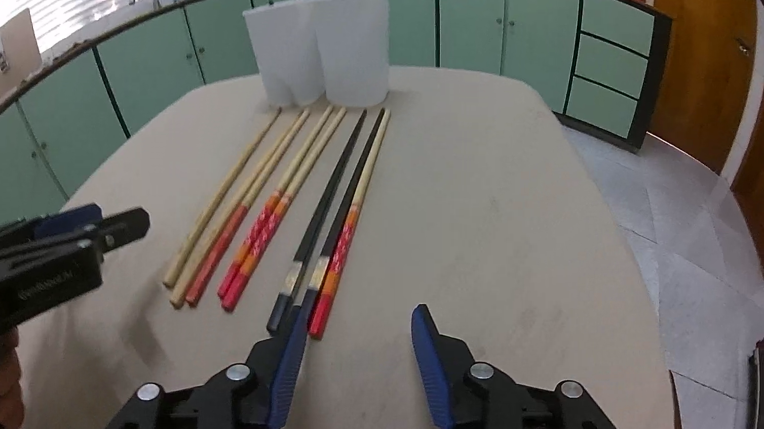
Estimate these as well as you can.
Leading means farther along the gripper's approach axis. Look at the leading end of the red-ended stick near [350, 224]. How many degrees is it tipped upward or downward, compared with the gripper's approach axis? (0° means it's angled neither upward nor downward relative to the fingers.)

Up by 32°.

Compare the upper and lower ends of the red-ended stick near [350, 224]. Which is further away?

Upper.

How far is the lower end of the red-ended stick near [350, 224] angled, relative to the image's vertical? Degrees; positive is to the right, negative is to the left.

-18

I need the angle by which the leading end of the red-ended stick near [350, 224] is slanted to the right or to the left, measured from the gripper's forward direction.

Right by 14°.

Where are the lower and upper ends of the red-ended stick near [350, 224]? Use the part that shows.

[313, 338] and [388, 110]

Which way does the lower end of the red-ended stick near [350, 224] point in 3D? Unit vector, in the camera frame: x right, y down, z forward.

x=-0.16, y=0.67, z=-0.73

